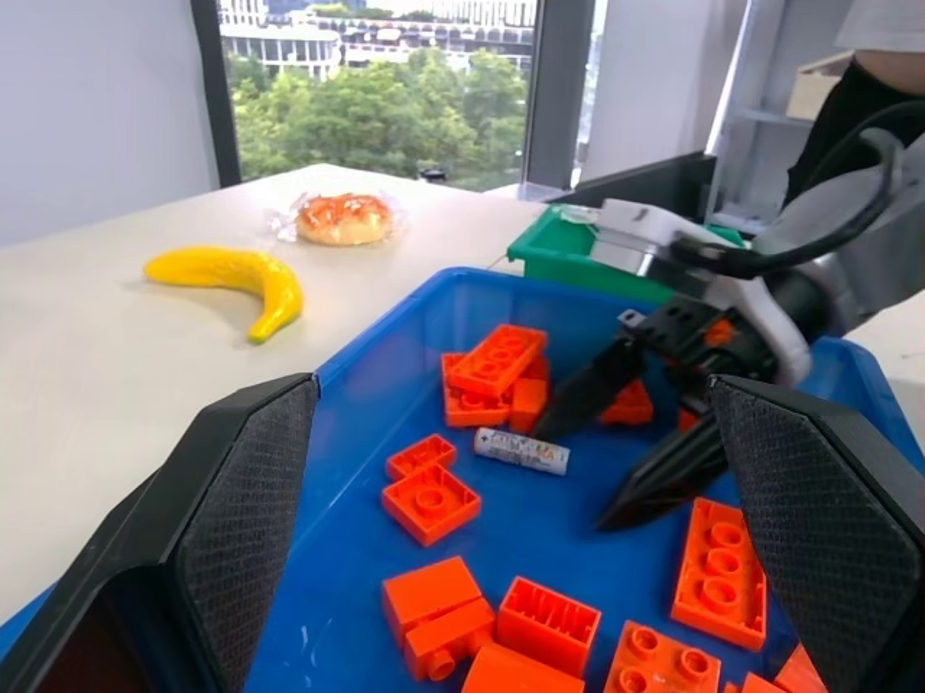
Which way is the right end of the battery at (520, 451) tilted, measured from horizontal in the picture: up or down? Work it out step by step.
Ends: right (567, 463); left (473, 439)
Result: down
